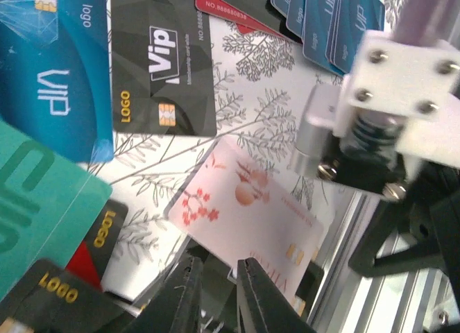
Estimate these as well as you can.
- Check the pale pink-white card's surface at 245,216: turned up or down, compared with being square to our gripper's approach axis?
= up
